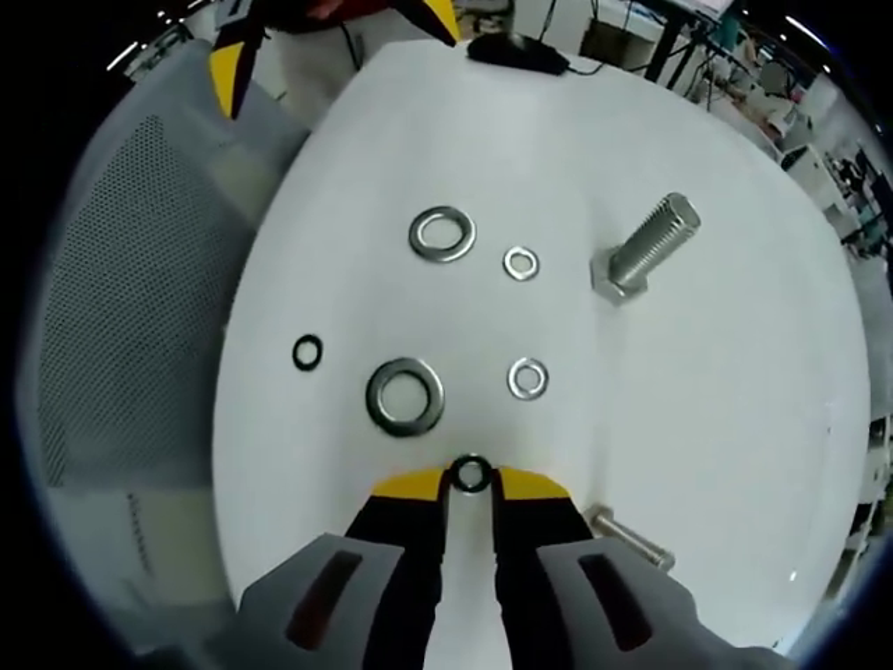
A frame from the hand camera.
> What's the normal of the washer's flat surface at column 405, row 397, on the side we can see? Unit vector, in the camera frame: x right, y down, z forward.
(-0.03, -0.26, -0.97)
